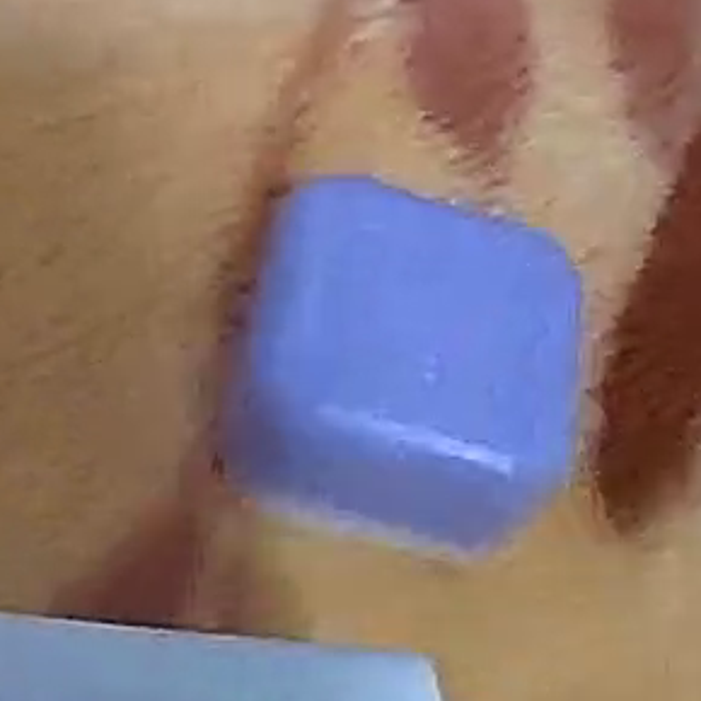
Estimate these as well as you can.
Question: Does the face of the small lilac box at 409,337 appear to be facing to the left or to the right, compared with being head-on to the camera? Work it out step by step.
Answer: Normal (right, down, forward): (0.25, -0.52, -0.82)
Result: right

